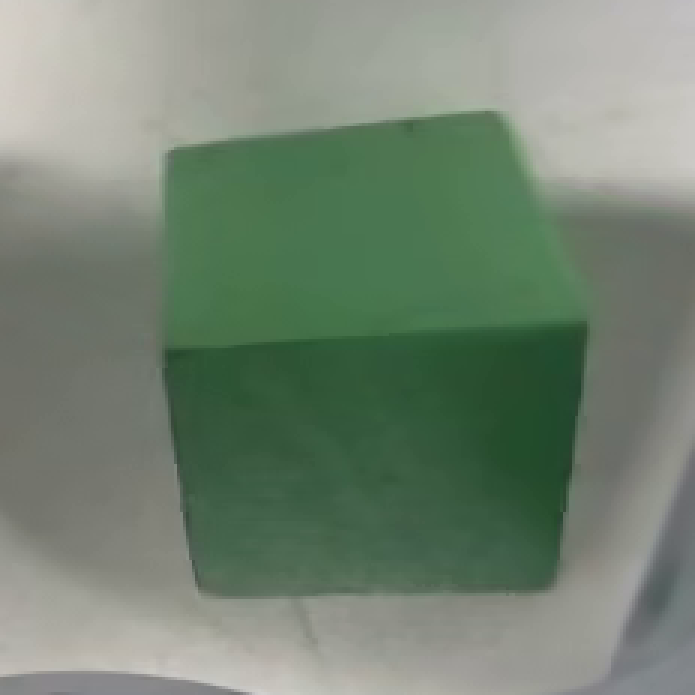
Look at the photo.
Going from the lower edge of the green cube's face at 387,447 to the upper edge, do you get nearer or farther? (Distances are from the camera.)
nearer
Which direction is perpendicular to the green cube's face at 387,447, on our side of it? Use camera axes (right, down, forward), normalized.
x=0.09, y=0.60, z=-0.80
